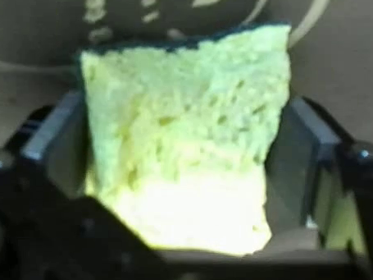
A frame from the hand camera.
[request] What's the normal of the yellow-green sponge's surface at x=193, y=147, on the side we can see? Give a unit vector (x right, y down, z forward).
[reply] [0.26, 0.31, -0.91]
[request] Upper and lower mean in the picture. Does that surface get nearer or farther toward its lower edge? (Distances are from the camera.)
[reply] Farther
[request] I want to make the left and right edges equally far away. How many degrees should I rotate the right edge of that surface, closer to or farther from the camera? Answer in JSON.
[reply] {"turn": "closer", "degrees": 16}
